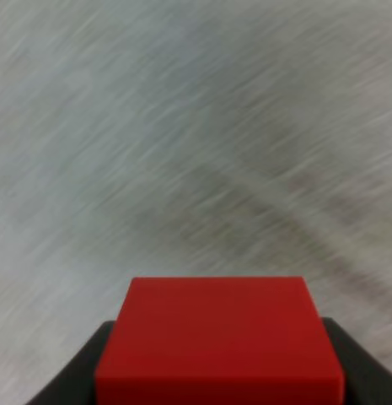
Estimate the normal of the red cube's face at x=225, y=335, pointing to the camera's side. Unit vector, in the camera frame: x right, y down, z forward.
(-0.01, -0.96, -0.27)
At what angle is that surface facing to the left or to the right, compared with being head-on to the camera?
right by 2 degrees
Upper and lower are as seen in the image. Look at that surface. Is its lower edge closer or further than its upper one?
closer
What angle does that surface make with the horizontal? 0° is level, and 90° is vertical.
79 degrees
